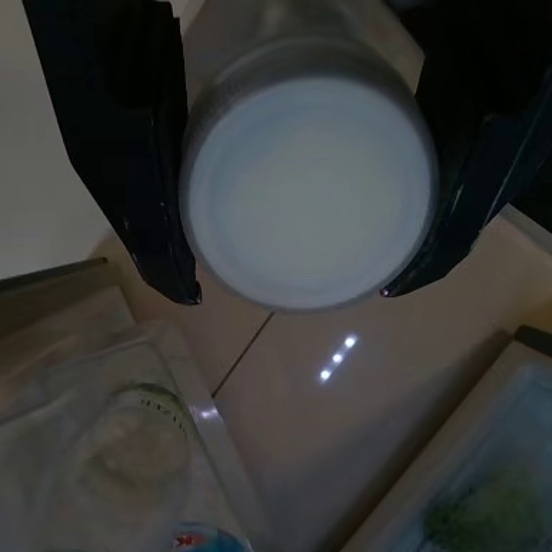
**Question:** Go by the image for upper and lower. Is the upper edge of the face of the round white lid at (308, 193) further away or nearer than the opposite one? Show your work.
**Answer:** Normal (right, down, forward): x=0.04, y=0.53, z=-0.85
Result: Nearer.

